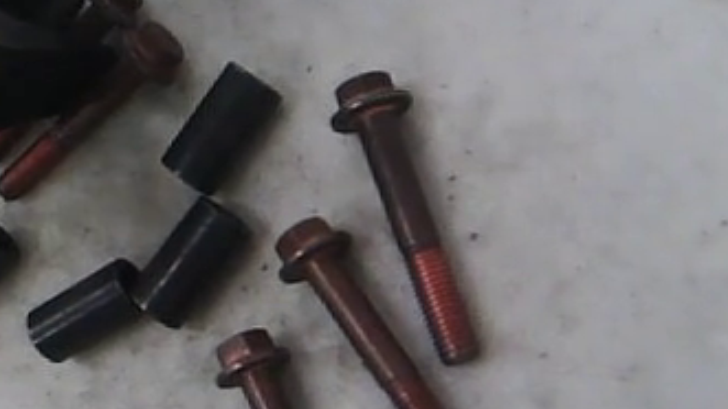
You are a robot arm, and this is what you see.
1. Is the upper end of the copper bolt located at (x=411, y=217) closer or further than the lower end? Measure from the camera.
Further.
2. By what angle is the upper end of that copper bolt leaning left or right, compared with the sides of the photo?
Left by 20°.
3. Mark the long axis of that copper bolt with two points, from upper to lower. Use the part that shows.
(x=359, y=76) and (x=464, y=362)
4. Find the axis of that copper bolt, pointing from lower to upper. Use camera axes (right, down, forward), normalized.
(-0.31, -0.91, 0.27)
